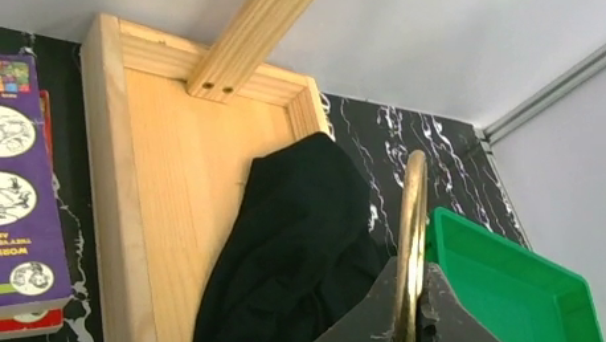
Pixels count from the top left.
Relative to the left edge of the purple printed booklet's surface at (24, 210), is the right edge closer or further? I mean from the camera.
further

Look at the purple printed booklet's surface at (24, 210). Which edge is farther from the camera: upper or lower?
upper

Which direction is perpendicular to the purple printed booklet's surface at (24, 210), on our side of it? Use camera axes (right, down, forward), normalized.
(0.54, -0.49, -0.69)

